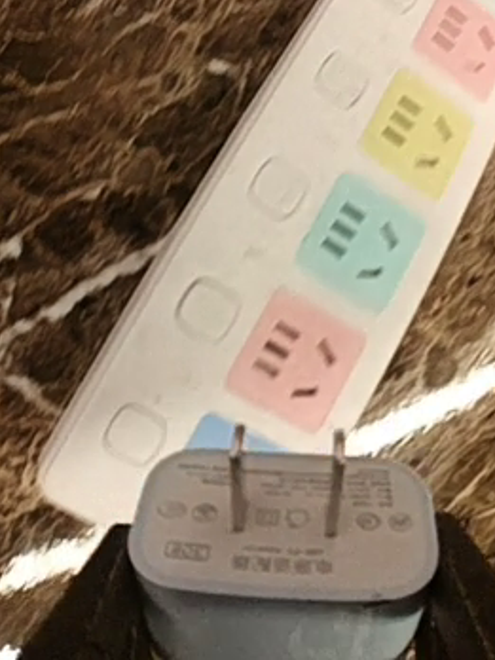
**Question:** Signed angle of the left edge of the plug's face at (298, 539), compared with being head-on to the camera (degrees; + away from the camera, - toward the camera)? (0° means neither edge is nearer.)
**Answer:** -3

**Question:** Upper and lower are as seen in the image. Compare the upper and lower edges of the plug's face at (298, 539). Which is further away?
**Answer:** Upper

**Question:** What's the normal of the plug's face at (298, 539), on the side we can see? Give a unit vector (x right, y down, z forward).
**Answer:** (0.00, -0.71, -0.70)

